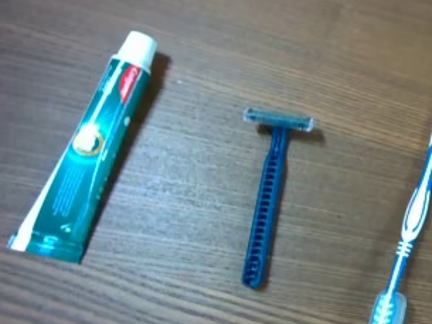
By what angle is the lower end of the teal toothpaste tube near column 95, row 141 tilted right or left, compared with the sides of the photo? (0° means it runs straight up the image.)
24° left
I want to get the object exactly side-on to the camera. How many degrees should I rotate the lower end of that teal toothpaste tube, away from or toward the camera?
turn it 5° away from the camera
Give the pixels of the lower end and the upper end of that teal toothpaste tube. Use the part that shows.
column 43, row 256 and column 143, row 34
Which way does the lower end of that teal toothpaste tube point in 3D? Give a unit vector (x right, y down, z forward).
x=-0.33, y=0.94, z=-0.11
